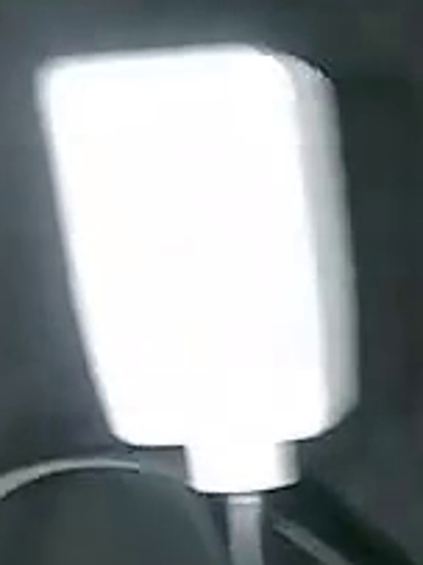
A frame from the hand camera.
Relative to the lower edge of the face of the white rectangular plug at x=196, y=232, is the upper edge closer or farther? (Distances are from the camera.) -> closer
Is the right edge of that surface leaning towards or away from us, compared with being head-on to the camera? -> towards
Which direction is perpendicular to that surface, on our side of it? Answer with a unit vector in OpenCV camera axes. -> (-0.39, 0.20, -0.90)
